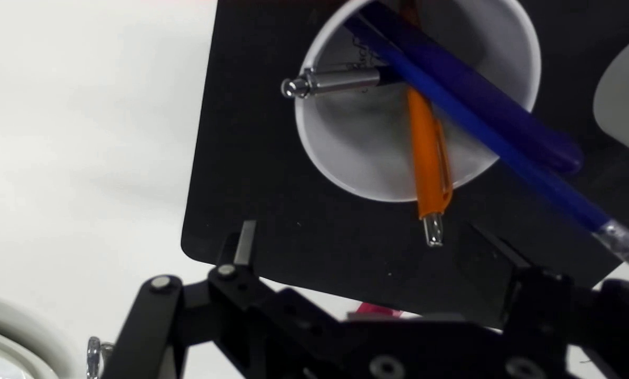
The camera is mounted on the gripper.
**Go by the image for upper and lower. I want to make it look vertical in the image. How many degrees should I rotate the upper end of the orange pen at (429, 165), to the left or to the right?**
turn it 6 deg right

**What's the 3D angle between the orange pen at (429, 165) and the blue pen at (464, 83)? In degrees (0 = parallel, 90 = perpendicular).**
35 deg

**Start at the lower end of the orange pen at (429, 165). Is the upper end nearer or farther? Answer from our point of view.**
farther

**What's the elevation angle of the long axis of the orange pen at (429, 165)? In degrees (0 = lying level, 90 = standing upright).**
51 deg

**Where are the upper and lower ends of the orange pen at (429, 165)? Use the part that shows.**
(421, 84) and (438, 246)

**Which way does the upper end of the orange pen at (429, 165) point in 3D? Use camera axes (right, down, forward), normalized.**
(-0.01, -0.96, 0.29)

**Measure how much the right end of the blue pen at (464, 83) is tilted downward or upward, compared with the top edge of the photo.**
39 deg down

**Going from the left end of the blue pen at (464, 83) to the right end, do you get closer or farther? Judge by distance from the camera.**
closer

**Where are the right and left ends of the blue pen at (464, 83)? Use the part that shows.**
(575, 172) and (365, 3)

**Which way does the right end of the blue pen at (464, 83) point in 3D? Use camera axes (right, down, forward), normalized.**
(0.54, 0.73, -0.42)

